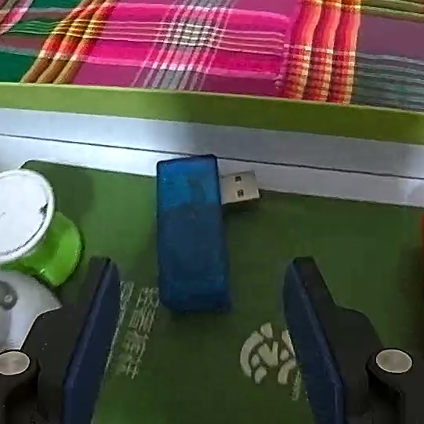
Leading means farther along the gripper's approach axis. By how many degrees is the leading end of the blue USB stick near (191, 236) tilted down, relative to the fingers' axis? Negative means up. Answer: -40
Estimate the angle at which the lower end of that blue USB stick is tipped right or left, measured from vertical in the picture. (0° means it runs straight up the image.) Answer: right by 3 degrees
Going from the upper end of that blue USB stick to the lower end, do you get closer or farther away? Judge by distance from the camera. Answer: closer
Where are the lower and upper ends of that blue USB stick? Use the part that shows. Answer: (195, 314) and (188, 157)
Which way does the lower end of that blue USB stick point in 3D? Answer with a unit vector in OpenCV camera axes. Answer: (0.06, 0.88, -0.47)
